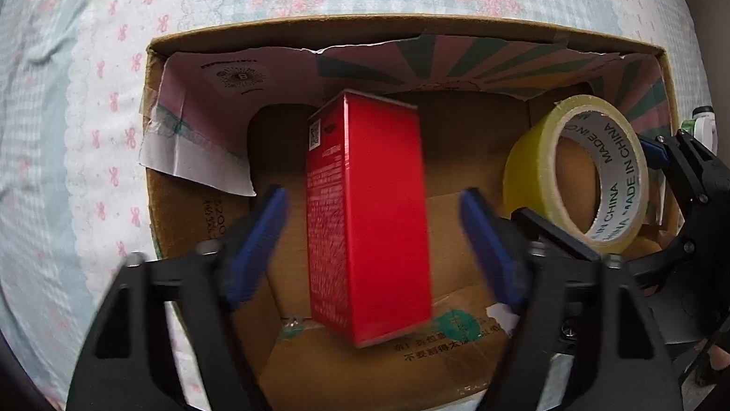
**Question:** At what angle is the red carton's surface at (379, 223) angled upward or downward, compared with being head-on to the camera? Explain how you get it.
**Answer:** Normal (right, down, forward): [0.26, 0.00, -0.97]
Result: 4° downward

